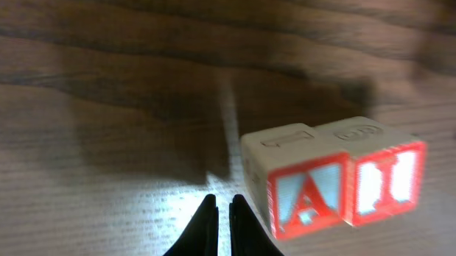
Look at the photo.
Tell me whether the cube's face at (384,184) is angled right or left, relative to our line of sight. right
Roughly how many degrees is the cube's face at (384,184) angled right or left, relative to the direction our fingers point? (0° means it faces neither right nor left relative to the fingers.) 12 deg right
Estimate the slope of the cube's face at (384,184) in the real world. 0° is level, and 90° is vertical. 1 deg
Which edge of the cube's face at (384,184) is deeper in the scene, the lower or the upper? lower
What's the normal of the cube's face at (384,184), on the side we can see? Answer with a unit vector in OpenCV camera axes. [0.23, 0.31, -0.92]
